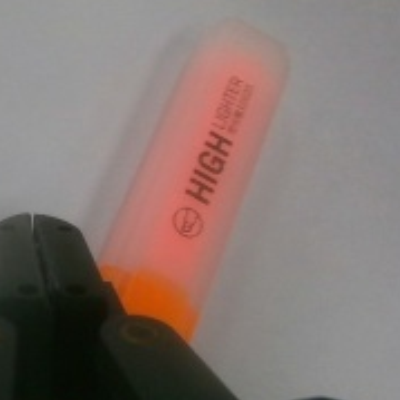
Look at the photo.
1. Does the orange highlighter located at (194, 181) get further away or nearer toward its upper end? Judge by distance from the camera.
further away
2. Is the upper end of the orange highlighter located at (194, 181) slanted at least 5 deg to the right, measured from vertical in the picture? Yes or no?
yes
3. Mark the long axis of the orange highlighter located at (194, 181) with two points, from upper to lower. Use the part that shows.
(258, 24) and (138, 318)
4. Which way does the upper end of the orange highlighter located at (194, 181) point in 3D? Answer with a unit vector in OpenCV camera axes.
x=0.29, y=-0.82, z=0.49
